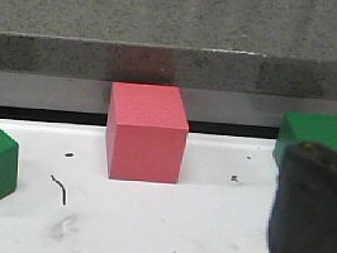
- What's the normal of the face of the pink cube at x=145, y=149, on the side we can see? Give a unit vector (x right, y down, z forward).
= (0.11, 0.62, -0.78)
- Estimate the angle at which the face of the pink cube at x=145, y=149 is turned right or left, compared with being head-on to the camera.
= right by 6 degrees
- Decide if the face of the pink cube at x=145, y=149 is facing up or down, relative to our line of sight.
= down
